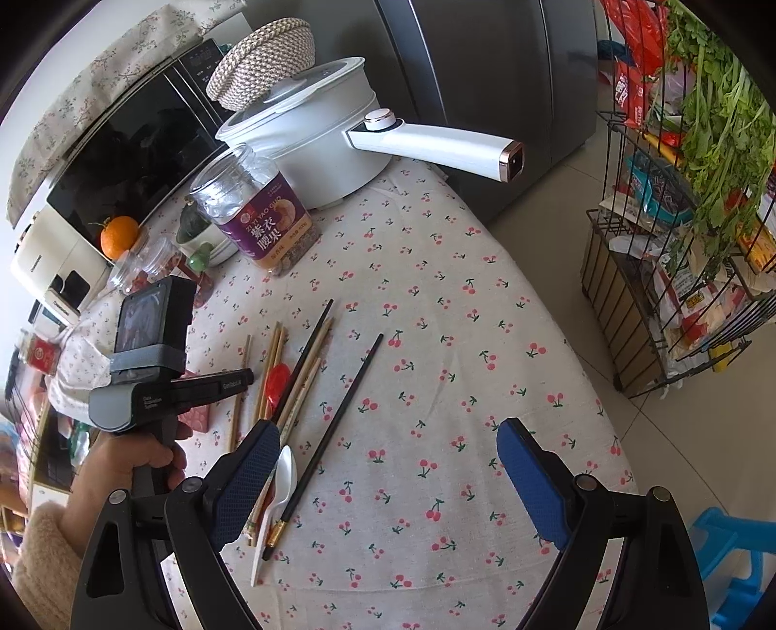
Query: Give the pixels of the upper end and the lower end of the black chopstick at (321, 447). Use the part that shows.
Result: (382, 333) and (263, 559)
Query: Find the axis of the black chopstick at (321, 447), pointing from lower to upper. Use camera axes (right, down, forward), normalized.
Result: (0.45, -0.82, 0.36)
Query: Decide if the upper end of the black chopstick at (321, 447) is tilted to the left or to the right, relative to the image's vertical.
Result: right
